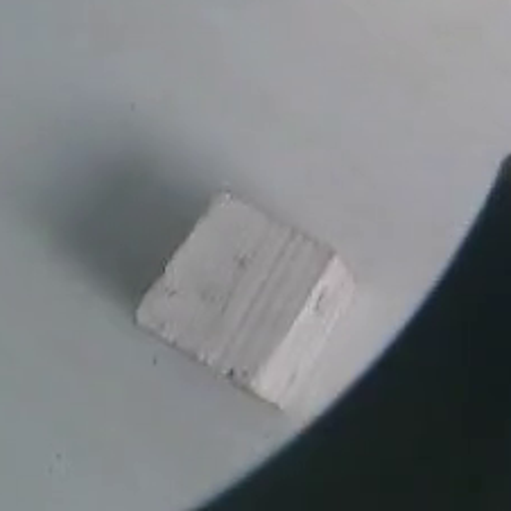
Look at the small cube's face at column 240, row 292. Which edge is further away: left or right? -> left
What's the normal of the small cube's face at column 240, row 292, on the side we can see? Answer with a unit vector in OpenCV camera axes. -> x=-0.26, y=-0.23, z=-0.94
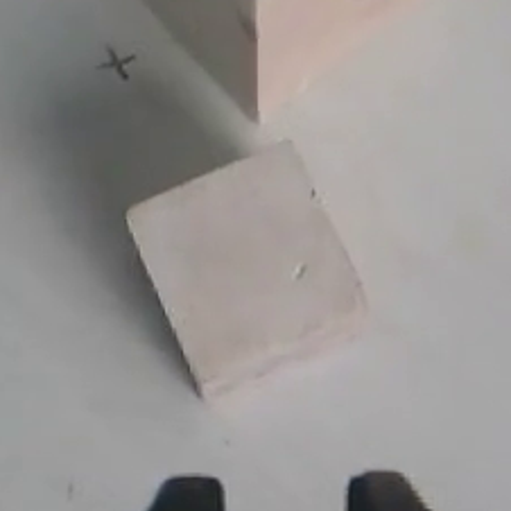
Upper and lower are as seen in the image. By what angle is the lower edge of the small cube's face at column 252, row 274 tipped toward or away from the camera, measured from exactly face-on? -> toward by 15°
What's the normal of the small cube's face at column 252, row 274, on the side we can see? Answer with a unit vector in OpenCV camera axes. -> x=-0.01, y=-0.27, z=-0.96
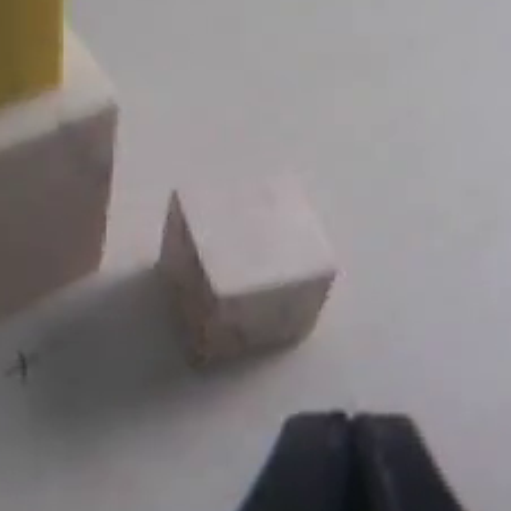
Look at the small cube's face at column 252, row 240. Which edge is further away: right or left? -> right
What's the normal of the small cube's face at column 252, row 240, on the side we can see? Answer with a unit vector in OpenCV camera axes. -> x=0.20, y=-0.52, z=-0.83
